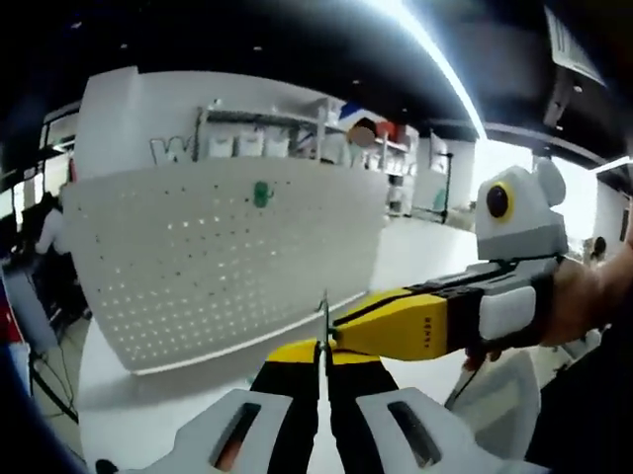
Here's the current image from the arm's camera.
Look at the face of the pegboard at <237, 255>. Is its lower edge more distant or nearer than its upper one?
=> more distant
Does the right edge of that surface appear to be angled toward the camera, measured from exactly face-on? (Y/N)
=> N
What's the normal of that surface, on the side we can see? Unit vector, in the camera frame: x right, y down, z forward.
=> (0.63, 0.27, -0.73)
